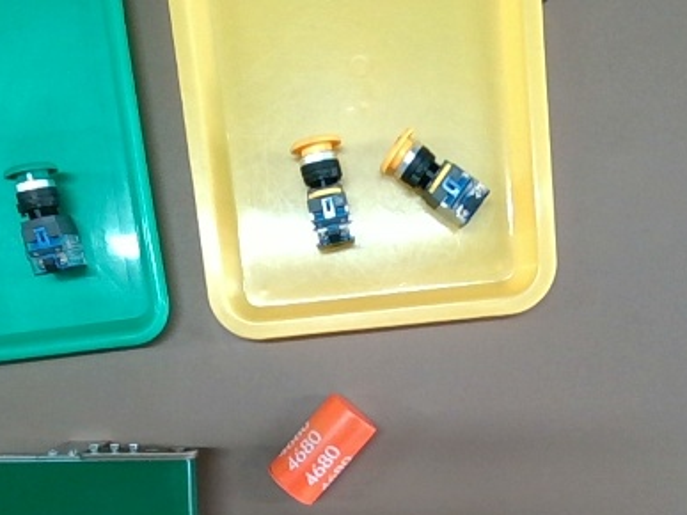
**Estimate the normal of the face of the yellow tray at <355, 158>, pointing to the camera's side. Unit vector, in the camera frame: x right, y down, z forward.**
x=-0.02, y=-0.08, z=-1.00

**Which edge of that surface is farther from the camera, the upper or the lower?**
the upper edge

